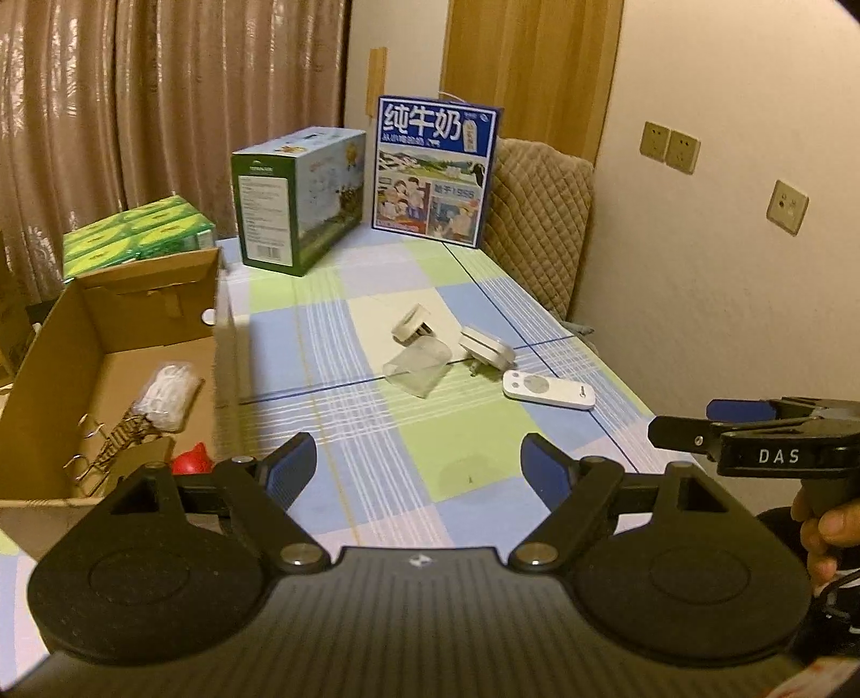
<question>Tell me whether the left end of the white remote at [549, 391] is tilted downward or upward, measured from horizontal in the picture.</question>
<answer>Up.</answer>
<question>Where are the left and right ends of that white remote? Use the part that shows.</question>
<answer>[501, 382] and [596, 400]</answer>
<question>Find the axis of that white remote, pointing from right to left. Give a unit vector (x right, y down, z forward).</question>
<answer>[-0.98, -0.19, 0.10]</answer>
